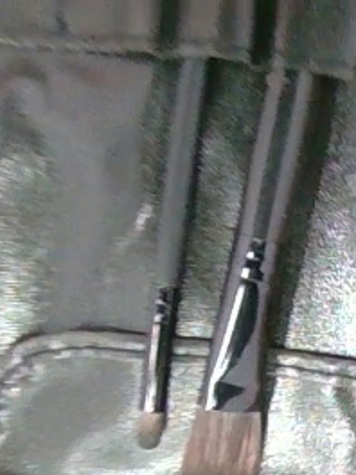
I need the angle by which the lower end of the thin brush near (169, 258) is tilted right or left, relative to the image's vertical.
Left by 7 deg.
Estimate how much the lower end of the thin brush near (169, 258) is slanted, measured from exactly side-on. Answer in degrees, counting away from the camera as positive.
7
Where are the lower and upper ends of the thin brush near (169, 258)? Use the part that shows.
(147, 447) and (194, 56)
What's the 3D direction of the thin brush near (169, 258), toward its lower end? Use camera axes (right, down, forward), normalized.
x=-0.15, y=0.98, z=0.09
